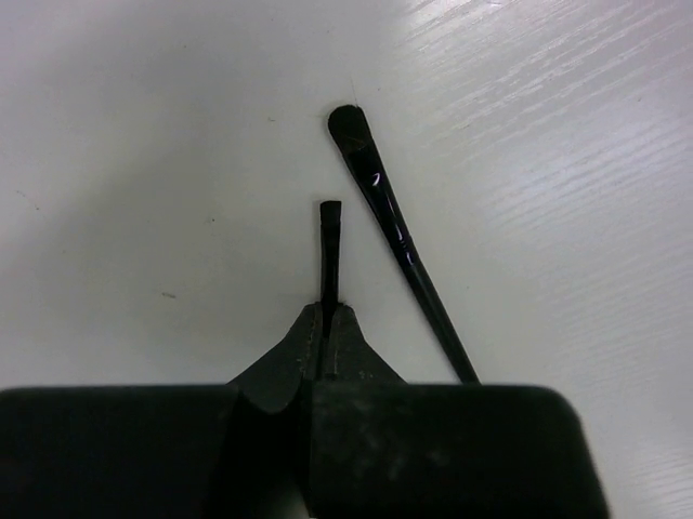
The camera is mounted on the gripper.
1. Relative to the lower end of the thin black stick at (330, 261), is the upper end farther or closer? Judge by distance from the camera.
Closer
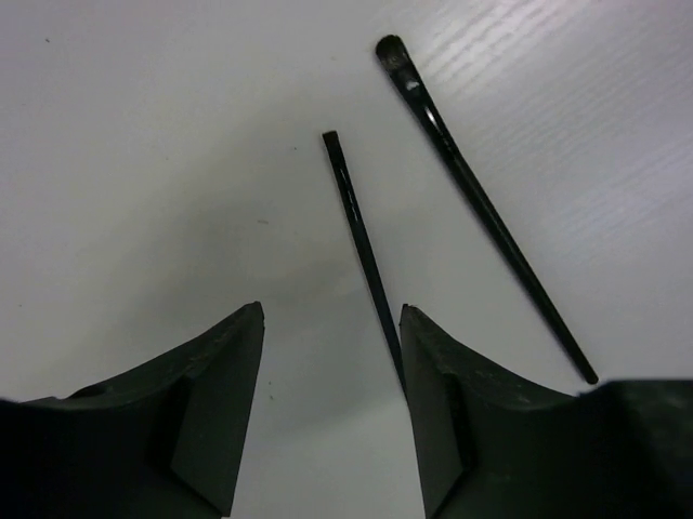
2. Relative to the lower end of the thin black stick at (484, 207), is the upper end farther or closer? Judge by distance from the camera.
Closer
